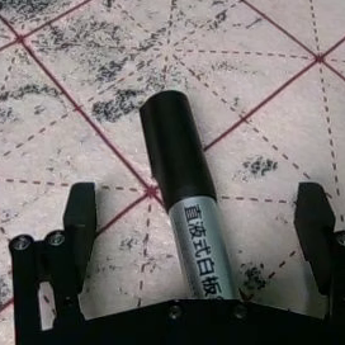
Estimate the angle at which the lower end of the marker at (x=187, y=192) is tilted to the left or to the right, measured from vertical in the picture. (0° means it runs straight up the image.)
14° right.
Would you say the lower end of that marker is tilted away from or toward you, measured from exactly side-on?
Toward.
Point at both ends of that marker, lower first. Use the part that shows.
(x=215, y=304) and (x=162, y=92)
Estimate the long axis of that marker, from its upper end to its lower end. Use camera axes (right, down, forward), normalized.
(0.21, 0.88, -0.43)
